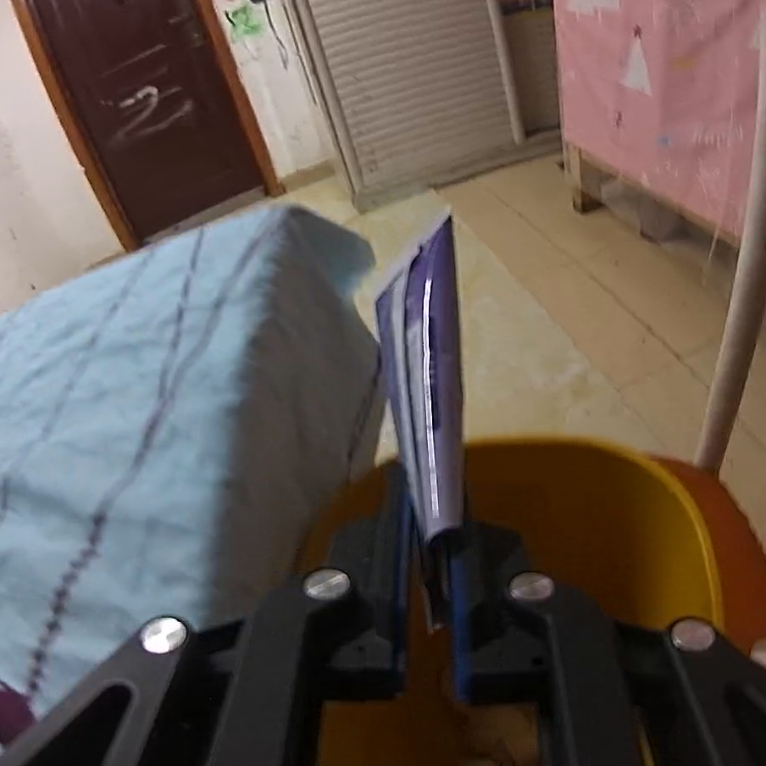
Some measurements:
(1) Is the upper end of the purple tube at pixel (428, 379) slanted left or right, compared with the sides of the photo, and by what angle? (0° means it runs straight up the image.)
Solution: Left by 2 deg
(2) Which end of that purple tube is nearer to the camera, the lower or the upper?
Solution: The lower end
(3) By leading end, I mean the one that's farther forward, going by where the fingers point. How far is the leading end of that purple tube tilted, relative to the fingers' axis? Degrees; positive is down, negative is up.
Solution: -38
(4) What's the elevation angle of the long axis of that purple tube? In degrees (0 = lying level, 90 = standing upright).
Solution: 10 deg
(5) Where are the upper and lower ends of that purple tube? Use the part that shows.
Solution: (421, 216) and (435, 542)
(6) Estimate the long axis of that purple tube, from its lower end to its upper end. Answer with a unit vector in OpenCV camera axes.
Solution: (0.02, -0.82, 0.58)
